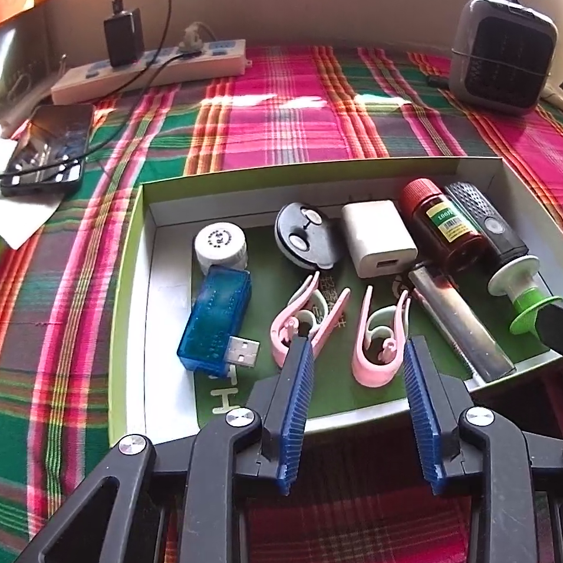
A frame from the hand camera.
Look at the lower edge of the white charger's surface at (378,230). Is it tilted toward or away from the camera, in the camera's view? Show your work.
Normal (right, down, forward): (-0.05, -0.59, -0.80)
Result: Toward the camera.
